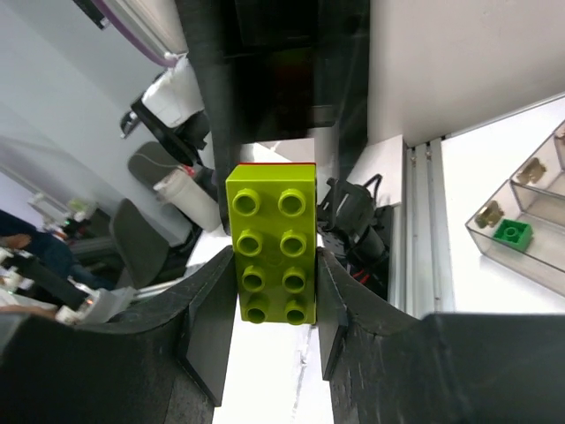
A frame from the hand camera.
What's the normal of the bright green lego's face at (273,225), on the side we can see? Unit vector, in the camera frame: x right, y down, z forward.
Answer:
[-0.11, 0.36, -0.93]
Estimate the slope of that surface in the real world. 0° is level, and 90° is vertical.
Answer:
72°
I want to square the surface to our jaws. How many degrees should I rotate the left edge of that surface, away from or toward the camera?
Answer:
turn it 5° toward the camera
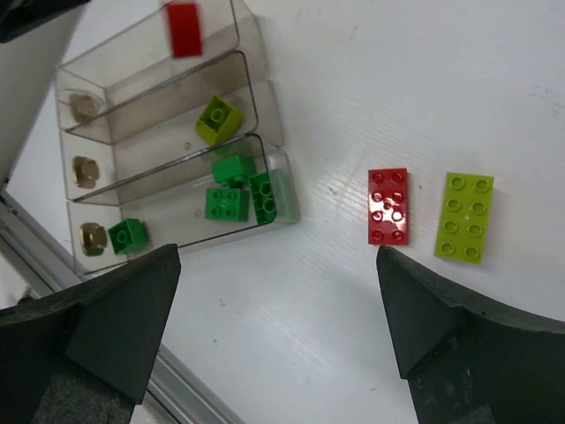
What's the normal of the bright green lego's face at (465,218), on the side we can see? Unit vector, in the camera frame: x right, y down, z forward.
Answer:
[-0.40, -0.11, -0.91]
